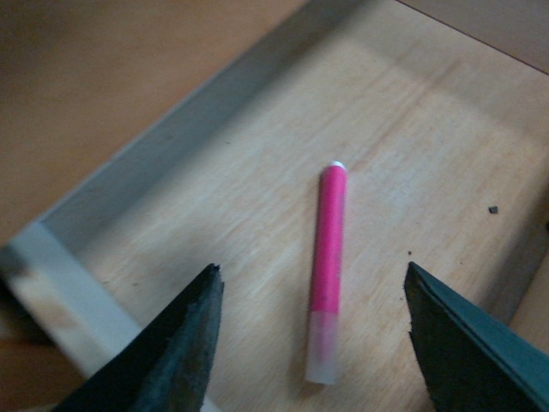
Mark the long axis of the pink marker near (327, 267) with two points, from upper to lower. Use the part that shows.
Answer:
(335, 161) and (317, 382)
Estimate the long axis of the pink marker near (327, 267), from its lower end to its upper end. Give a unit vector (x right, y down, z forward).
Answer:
[0.13, -0.90, 0.41]
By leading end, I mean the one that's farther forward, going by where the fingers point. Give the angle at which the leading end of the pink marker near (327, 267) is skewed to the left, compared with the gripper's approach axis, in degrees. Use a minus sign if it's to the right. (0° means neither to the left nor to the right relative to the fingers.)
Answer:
-9
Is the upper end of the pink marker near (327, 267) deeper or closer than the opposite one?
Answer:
Deeper
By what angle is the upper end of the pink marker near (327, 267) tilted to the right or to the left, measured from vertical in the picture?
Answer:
To the right by 4 deg
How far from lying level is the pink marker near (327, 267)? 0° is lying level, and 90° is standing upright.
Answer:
1 deg
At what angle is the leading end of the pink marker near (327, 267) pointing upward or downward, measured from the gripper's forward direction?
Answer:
Upward by 37 deg
